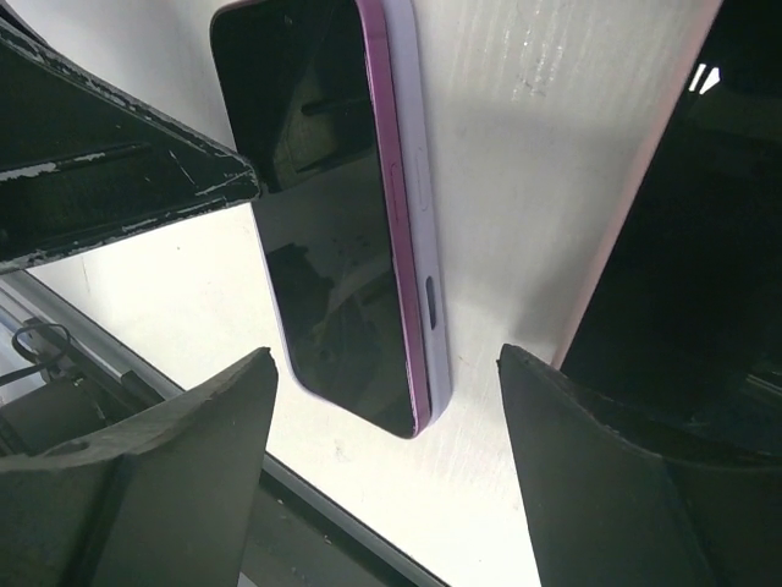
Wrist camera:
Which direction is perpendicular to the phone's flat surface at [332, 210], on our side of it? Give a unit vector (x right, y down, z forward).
x=-0.57, y=0.39, z=-0.72
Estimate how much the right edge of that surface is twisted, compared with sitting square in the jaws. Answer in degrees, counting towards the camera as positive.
35
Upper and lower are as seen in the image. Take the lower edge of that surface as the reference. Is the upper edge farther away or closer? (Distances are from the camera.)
Closer.
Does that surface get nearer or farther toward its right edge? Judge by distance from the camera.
Nearer.
